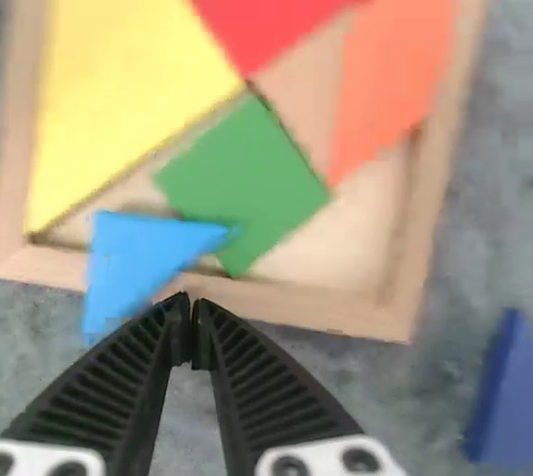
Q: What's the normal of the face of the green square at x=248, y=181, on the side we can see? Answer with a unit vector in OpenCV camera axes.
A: x=0.18, y=0.13, z=-0.97
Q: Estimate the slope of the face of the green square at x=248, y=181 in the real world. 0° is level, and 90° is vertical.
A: 1 degree
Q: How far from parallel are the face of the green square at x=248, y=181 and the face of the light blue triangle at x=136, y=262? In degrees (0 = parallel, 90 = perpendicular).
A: 1 degree
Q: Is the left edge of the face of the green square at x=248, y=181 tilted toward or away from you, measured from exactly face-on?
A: toward
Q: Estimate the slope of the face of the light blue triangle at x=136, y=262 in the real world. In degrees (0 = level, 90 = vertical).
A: 1 degree
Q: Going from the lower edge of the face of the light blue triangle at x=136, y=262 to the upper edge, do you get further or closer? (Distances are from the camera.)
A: closer
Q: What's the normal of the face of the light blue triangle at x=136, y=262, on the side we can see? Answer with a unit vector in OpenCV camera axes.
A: x=0.16, y=0.12, z=-0.98
